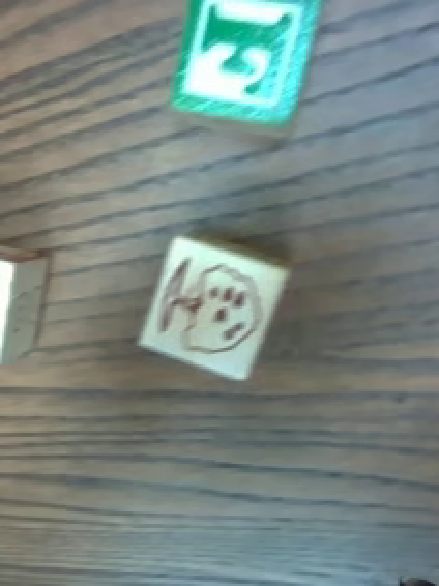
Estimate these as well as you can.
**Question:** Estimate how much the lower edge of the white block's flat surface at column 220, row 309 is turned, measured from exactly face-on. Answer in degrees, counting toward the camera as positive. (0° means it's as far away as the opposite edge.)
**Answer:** -7

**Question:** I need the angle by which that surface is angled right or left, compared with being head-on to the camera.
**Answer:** left by 5 degrees

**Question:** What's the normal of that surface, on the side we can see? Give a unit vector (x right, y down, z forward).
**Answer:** [-0.09, 0.10, -0.99]

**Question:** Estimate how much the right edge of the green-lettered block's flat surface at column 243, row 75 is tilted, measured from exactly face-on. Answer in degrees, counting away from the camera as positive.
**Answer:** -4

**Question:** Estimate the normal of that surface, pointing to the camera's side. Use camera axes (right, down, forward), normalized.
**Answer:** [-0.09, 0.10, -0.99]

